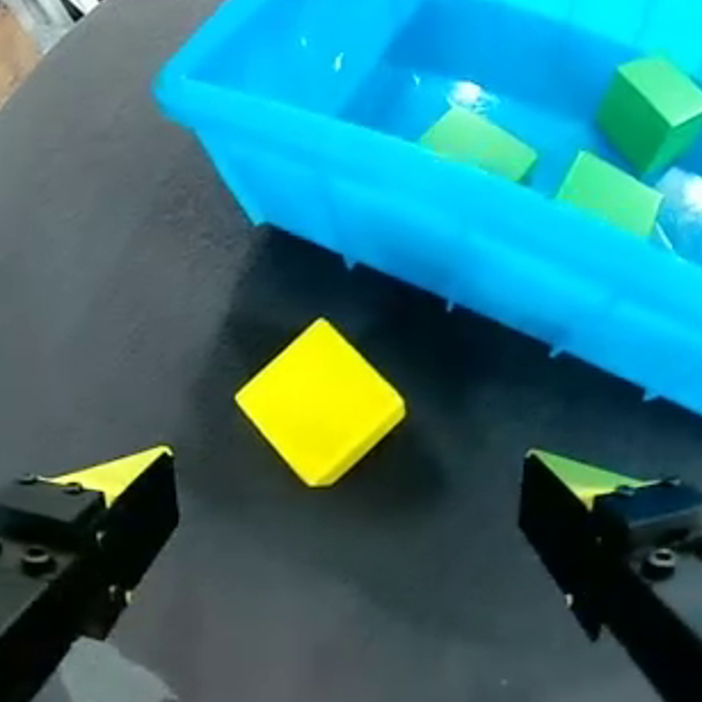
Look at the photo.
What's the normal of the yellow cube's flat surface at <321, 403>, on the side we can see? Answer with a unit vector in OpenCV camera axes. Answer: x=-0.14, y=-0.23, z=-0.96
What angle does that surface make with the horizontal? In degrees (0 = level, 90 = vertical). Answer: 1 deg
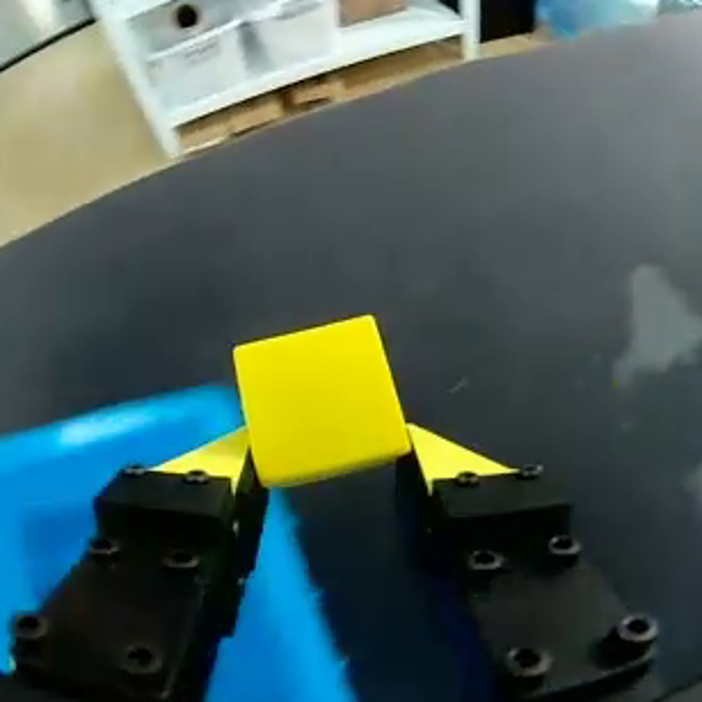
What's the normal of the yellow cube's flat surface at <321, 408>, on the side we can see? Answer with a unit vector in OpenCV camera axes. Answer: x=0.03, y=-0.30, z=-0.96
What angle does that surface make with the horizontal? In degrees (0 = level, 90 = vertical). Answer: 11 deg
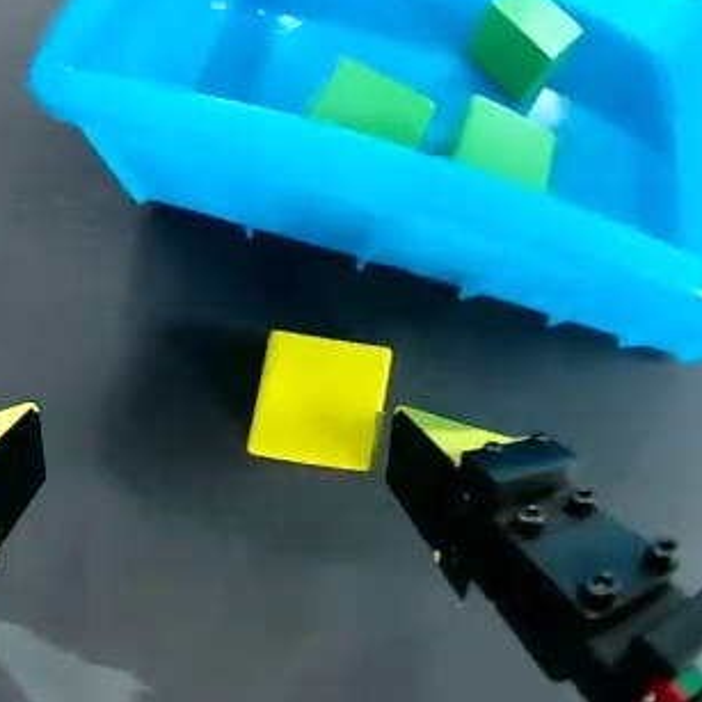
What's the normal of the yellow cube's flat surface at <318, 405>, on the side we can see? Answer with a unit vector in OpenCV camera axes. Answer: x=0.14, y=-0.02, z=-0.99
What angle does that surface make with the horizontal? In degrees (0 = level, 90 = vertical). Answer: 4 deg
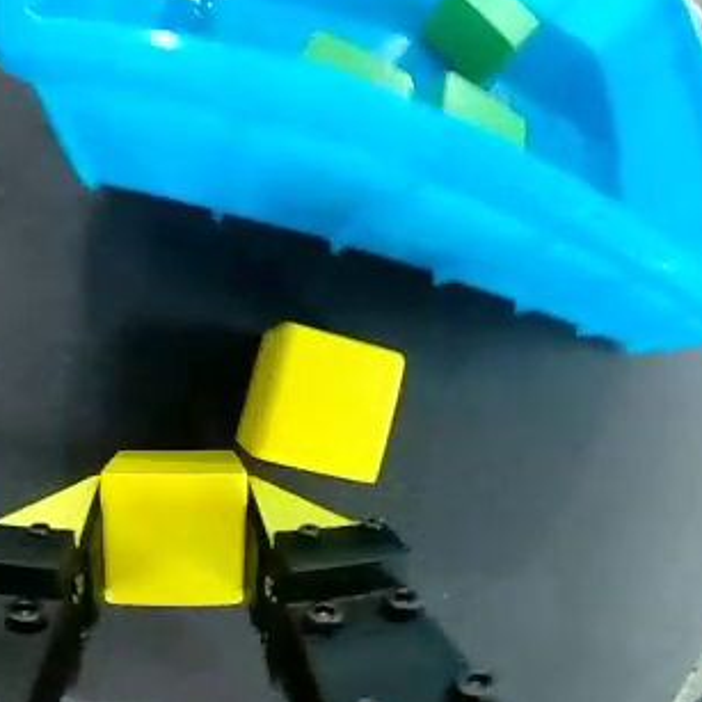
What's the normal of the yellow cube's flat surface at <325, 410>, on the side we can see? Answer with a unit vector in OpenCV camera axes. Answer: x=0.34, y=-0.01, z=-0.94
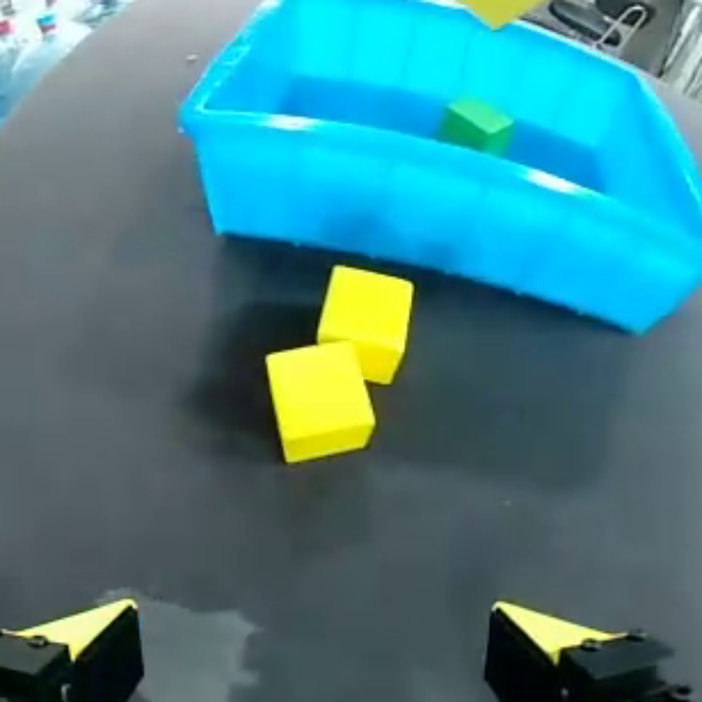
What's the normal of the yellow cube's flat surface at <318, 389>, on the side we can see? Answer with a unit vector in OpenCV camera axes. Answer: x=0.11, y=-0.44, z=-0.89
